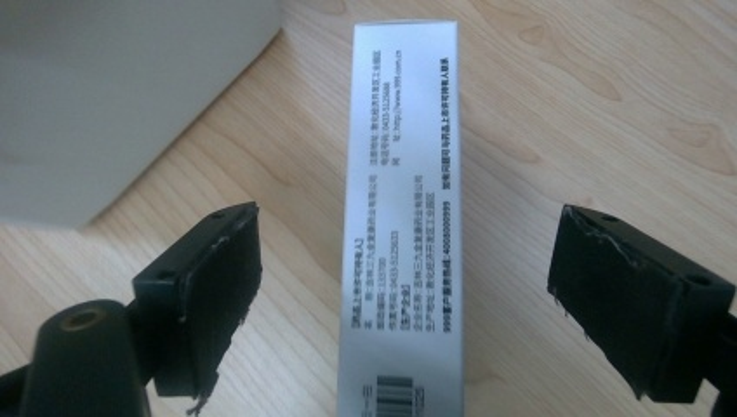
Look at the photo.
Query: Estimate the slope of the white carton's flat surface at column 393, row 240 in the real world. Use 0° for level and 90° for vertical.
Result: 8°.
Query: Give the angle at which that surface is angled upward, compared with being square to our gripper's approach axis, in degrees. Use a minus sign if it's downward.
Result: 30
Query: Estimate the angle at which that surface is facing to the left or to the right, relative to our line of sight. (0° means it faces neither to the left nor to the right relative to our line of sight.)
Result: 3° to the left.
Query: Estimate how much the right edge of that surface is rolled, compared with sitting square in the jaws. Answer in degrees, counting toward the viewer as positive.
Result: 7
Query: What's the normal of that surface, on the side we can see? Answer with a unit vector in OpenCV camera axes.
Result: (-0.12, -0.22, -0.97)
